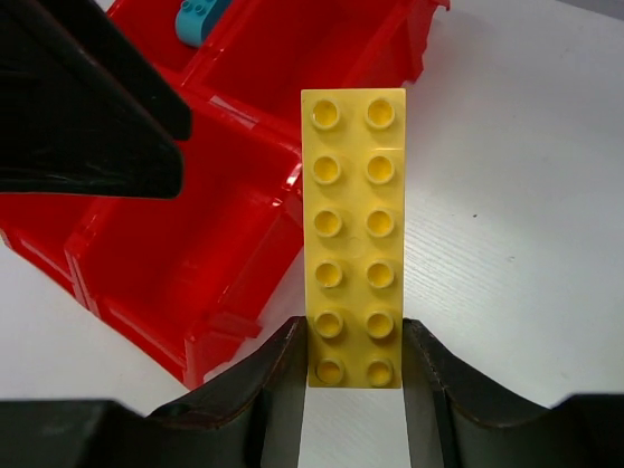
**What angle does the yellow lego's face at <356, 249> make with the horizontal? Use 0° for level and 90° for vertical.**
26°.

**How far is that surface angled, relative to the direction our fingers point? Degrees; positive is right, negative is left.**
-4

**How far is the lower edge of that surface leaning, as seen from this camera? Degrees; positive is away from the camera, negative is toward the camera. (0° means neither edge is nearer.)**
6

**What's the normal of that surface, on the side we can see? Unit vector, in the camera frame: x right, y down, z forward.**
(-0.17, 0.07, -0.98)

